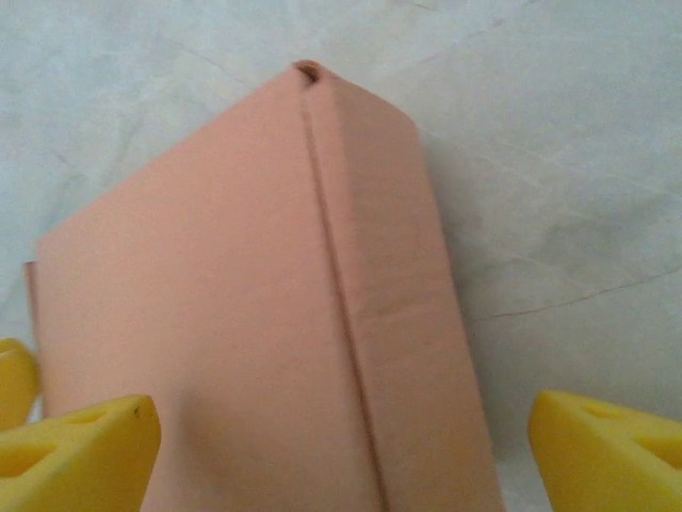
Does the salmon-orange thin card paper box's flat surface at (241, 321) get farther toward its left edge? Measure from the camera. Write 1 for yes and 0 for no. 1
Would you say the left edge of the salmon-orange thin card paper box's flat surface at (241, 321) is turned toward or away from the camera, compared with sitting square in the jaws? Away from the camera
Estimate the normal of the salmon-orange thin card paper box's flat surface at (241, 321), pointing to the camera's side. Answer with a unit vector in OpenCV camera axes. (-0.58, -0.03, -0.81)
